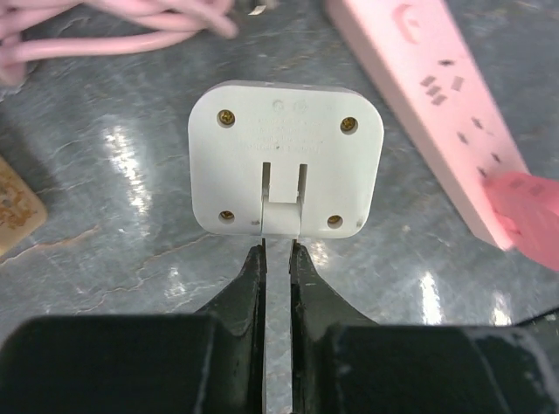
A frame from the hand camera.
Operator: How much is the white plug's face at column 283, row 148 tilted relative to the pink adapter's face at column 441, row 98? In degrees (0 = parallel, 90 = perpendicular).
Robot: 18 degrees
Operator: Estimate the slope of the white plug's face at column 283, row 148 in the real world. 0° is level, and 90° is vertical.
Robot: 18 degrees
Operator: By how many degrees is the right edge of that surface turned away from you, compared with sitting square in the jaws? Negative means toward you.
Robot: 3
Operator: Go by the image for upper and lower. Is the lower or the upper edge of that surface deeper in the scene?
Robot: lower
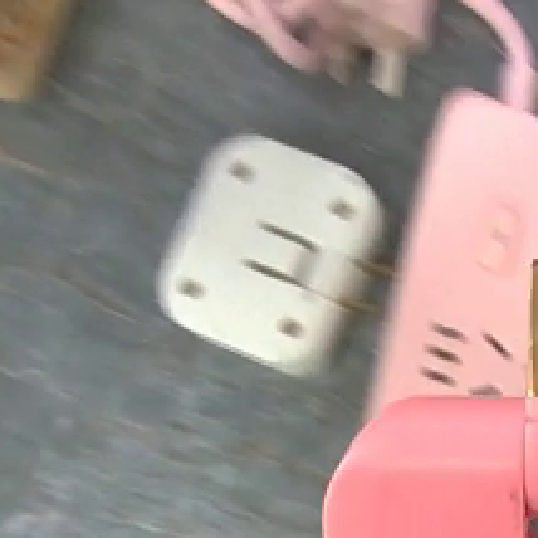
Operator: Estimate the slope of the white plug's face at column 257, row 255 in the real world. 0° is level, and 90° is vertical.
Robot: 1 degree
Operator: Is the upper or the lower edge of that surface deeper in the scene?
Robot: upper
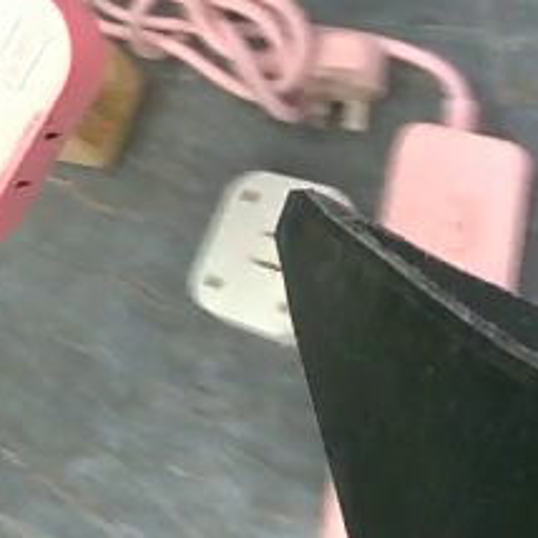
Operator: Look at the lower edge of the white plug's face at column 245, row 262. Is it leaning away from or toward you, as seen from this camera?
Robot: toward
